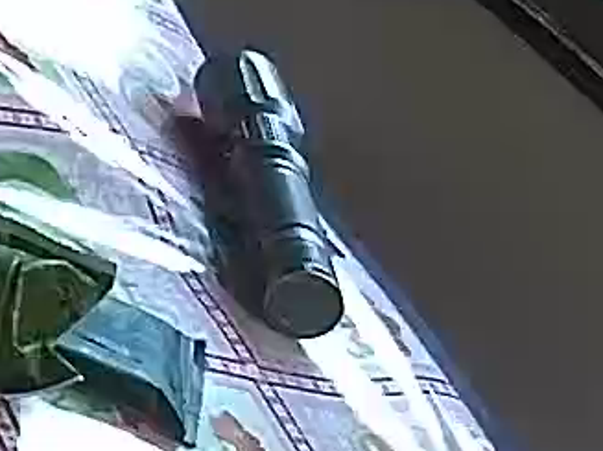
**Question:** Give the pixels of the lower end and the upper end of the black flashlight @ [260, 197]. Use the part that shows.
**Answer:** [291, 343] and [220, 54]

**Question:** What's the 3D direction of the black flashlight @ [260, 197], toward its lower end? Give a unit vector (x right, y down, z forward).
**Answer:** (0.14, 0.66, -0.73)

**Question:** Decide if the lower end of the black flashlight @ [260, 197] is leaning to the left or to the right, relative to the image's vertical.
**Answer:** Right

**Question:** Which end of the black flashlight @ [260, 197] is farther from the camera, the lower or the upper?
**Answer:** Upper

